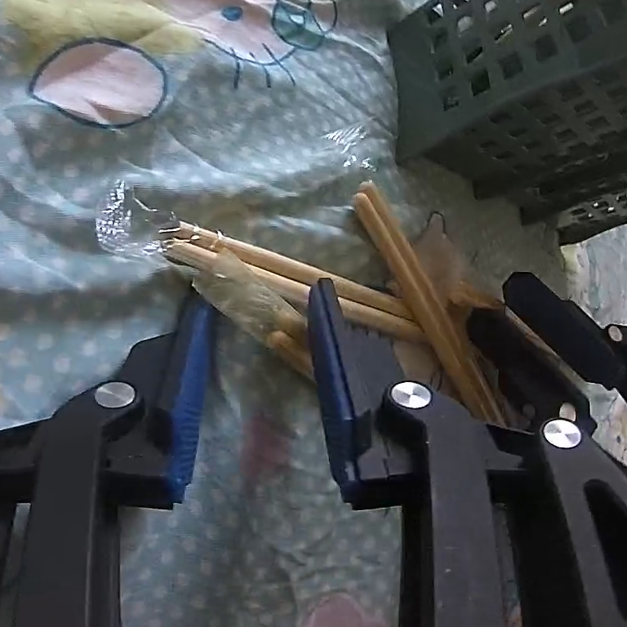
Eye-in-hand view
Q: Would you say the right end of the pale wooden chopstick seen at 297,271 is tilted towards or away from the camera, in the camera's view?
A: Away.
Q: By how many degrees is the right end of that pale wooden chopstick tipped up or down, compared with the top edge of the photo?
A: Down by 20°.
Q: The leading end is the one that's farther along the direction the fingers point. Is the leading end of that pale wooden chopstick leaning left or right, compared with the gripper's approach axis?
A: Right.
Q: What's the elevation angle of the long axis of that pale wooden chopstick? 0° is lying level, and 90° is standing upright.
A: 2°.
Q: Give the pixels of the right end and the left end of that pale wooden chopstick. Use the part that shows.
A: 416,312 and 178,226
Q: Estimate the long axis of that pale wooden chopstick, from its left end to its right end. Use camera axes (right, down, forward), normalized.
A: [0.76, 0.24, 0.61]
